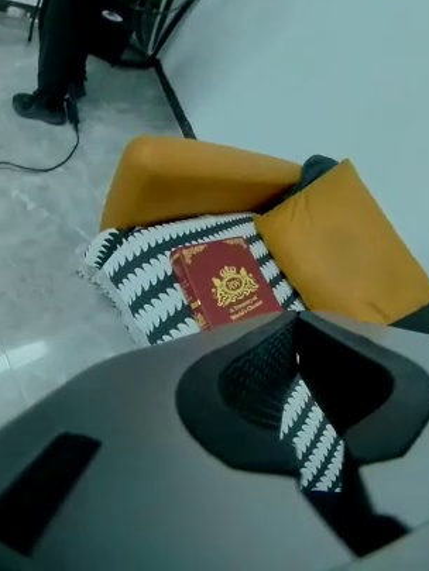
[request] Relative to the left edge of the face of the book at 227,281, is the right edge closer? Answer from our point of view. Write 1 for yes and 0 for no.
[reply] 0
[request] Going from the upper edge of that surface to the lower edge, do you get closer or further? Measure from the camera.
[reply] closer
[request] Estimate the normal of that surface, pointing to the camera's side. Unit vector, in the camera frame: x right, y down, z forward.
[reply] x=0.34, y=-0.23, z=-0.91
